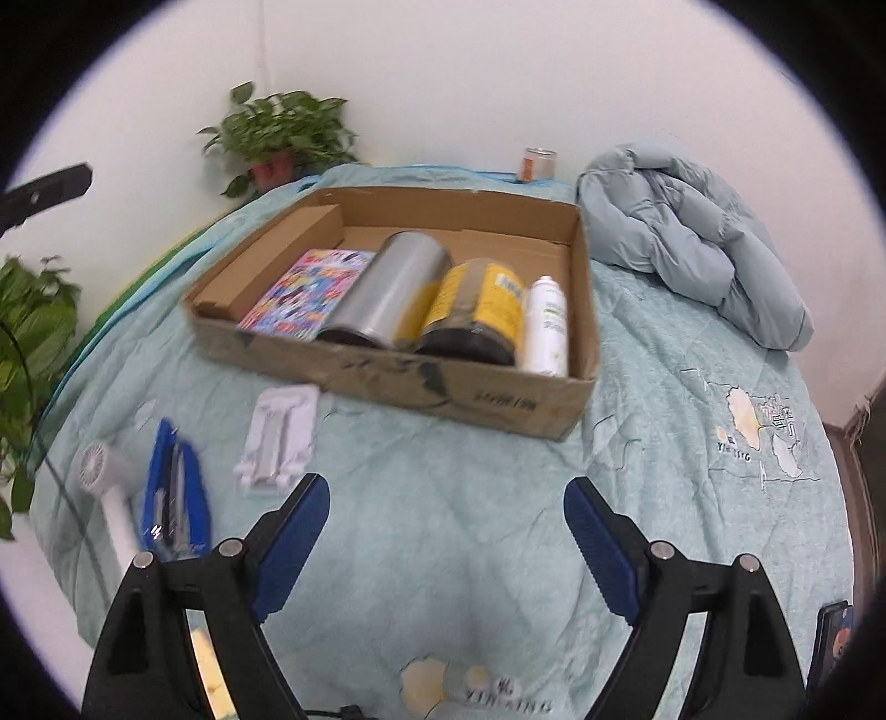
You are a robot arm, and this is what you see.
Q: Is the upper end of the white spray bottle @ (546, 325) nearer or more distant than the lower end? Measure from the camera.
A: more distant
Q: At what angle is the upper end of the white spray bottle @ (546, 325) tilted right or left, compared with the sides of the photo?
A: right by 3 degrees
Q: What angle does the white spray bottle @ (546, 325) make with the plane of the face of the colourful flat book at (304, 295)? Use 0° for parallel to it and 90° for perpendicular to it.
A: 0 degrees
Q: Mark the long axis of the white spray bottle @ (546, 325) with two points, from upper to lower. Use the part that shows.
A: (548, 275) and (543, 375)
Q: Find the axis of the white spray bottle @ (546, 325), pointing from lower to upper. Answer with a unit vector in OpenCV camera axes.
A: x=0.25, y=-0.72, z=0.65
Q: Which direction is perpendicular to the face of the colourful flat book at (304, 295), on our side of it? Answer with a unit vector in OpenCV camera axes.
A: x=-0.02, y=-0.68, z=-0.73
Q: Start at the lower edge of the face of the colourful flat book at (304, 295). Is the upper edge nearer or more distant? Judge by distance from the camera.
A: more distant
